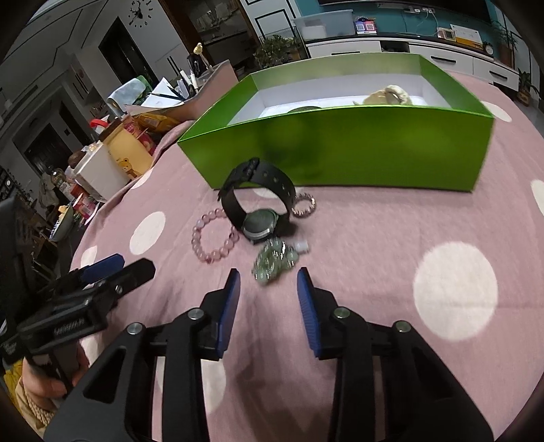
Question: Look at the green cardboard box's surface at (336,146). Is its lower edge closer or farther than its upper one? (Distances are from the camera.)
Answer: Farther

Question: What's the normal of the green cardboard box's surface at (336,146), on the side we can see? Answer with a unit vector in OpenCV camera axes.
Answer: (-0.29, 0.82, -0.49)

